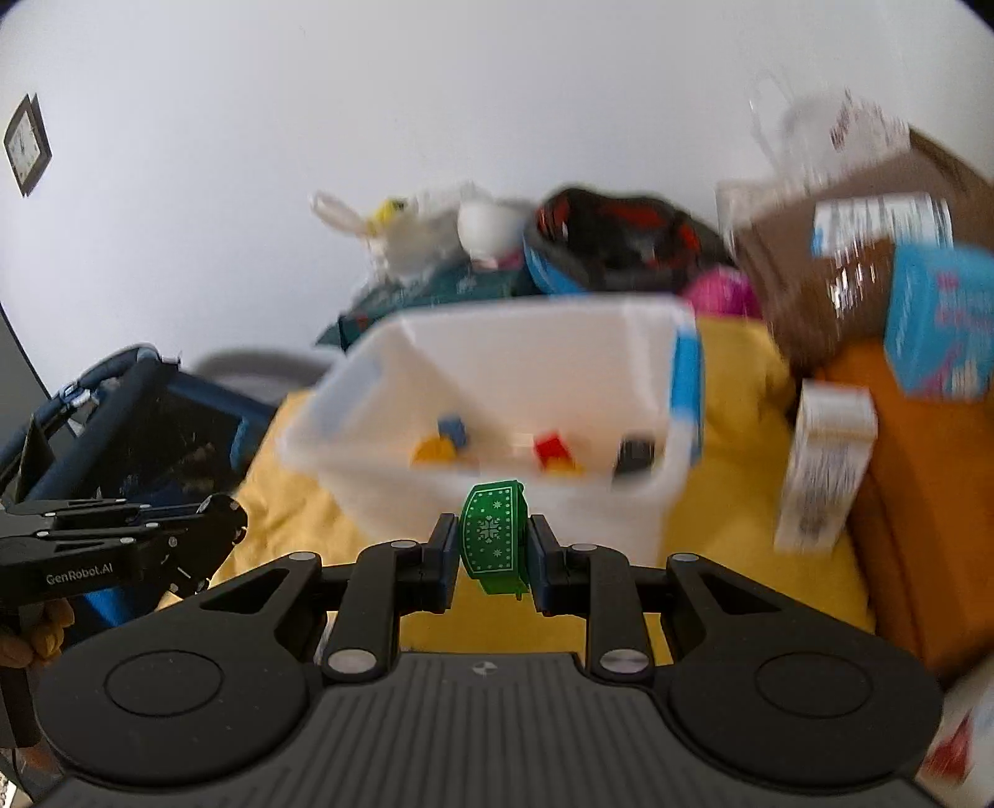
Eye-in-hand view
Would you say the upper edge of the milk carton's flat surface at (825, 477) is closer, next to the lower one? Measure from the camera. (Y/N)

Y

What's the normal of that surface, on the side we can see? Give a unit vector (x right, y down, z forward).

x=-0.47, y=0.59, z=-0.66

